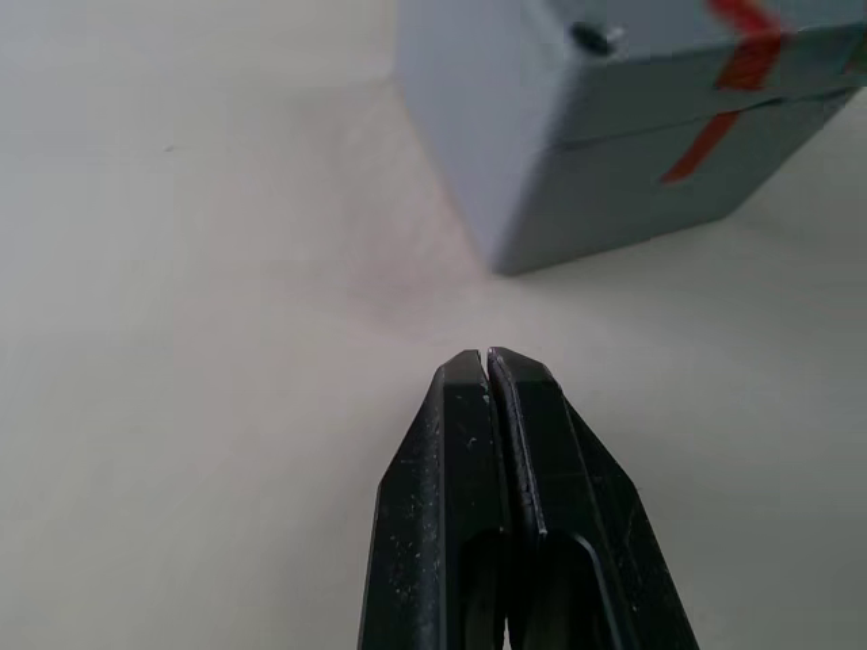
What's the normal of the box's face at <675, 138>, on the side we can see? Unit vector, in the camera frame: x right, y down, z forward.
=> (0.30, 0.88, -0.36)
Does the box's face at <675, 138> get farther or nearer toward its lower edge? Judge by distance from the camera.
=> farther
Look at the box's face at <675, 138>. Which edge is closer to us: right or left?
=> left
